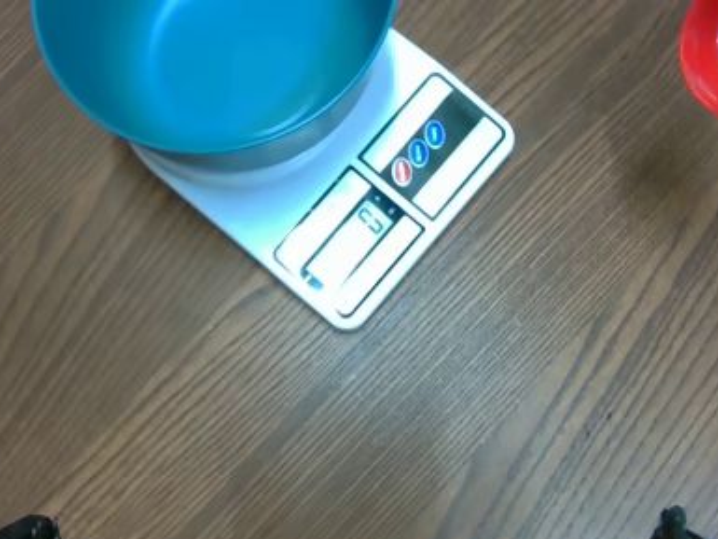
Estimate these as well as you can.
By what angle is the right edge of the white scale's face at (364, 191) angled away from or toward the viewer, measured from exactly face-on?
3° away.

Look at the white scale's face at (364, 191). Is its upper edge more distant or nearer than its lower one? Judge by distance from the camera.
More distant.

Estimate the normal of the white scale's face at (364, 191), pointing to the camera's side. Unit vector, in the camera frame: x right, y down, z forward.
(0.04, -0.17, -0.99)

